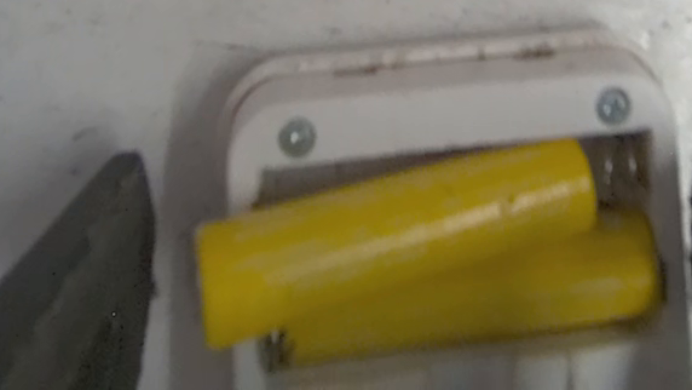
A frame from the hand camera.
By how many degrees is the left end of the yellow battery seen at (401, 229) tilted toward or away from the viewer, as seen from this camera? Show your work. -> Ends: left (199, 289); right (593, 173)
Axis, right to left (right, down, forward): [-0.98, 0.22, -0.03]
Result: 5 degrees toward the viewer.
